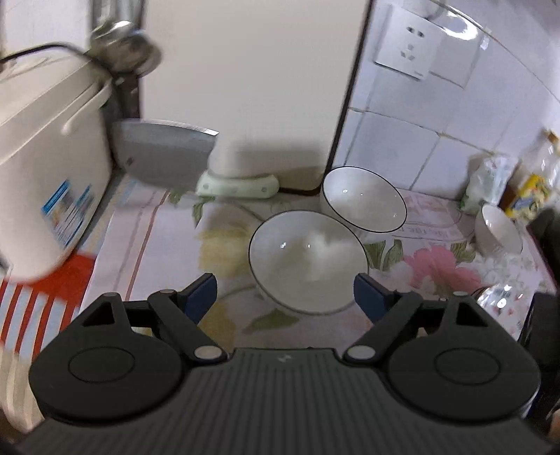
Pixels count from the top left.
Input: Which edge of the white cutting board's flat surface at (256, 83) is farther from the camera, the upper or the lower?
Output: Lower.
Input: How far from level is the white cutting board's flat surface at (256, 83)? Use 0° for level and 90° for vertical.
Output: 83 degrees.
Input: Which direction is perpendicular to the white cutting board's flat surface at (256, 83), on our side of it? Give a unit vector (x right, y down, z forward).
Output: [0.02, 0.69, -0.72]
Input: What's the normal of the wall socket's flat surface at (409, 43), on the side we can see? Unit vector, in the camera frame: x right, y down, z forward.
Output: [0.03, 0.78, -0.62]
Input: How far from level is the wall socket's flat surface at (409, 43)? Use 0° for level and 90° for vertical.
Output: 90 degrees.
